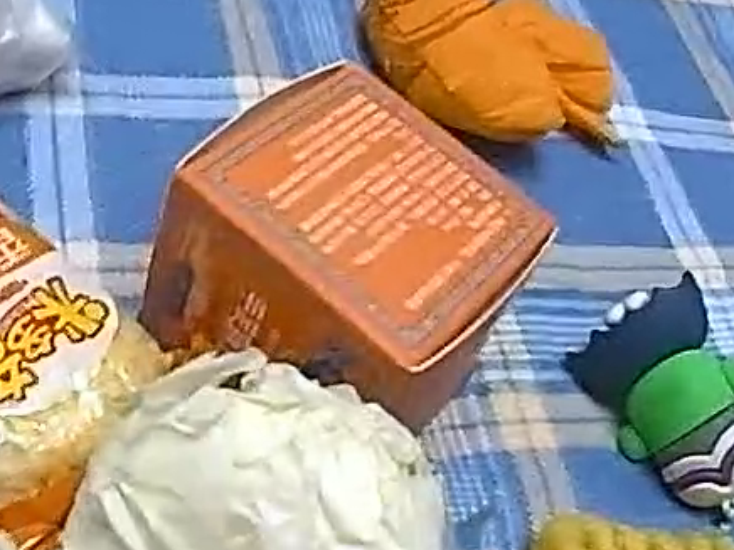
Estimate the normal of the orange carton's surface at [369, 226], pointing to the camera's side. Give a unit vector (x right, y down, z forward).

(0.31, -0.57, -0.76)

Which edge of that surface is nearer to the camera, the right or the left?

left

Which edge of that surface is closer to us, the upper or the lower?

lower

